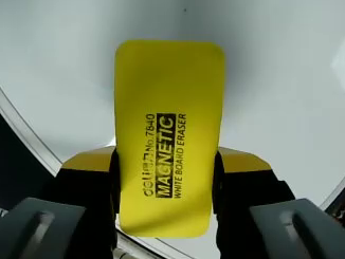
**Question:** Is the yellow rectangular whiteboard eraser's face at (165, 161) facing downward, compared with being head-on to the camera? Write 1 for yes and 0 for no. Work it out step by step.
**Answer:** Normal (right, down, forward): (0.05, 0.30, -0.95)
Result: 1

